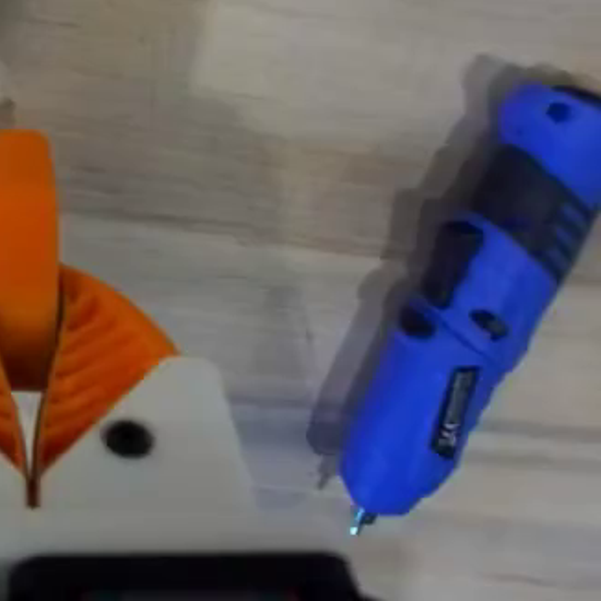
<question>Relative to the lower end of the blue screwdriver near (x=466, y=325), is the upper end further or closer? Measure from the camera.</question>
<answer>Closer</answer>
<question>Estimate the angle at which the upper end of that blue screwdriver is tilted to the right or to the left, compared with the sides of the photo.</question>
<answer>26° to the right</answer>
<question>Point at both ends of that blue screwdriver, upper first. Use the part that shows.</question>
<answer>(x=580, y=89) and (x=363, y=539)</answer>
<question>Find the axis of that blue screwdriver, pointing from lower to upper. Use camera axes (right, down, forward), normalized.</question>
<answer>[0.28, -0.86, -0.41]</answer>
